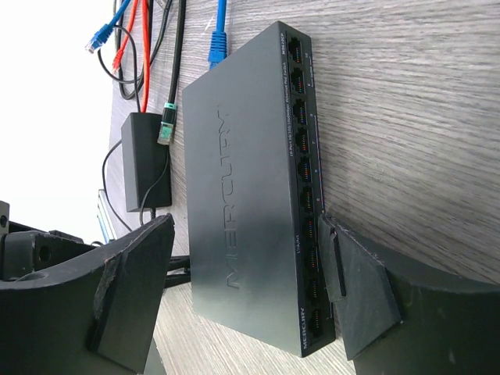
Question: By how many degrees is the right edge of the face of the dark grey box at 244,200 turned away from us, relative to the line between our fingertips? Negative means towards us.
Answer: -49

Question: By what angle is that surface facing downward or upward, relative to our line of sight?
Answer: 3 deg downward

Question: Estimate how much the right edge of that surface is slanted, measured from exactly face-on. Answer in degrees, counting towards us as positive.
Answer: 50

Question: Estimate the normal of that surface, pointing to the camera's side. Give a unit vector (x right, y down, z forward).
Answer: [-0.76, 0.00, -0.65]

